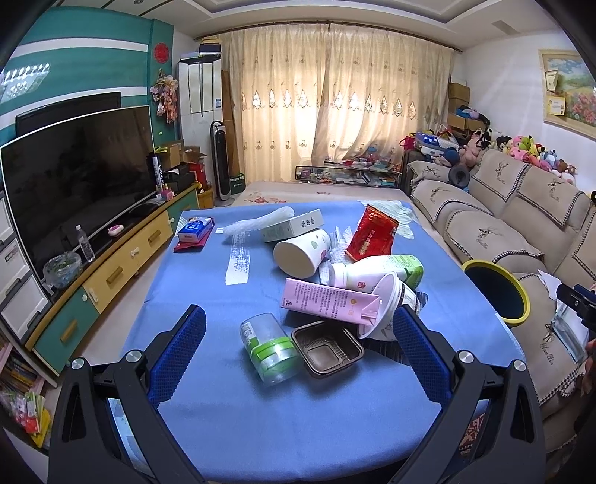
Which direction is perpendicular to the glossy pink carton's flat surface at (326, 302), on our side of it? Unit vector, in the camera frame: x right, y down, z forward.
[-0.24, -0.23, -0.94]

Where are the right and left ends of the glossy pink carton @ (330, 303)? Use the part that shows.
(378, 313) and (283, 291)

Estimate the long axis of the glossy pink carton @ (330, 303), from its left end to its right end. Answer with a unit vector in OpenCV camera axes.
[0.94, 0.18, -0.28]

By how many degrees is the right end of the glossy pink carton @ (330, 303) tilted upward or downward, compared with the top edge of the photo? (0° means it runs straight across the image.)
13° down

